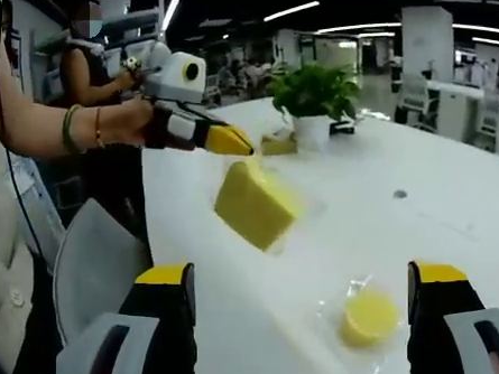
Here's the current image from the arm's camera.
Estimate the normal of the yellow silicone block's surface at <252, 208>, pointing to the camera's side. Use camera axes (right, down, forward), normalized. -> (-0.53, 0.23, -0.82)
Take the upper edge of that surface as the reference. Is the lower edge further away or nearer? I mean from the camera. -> further away
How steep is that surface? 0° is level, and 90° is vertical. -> 73°
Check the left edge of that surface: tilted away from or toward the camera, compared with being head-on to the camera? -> away
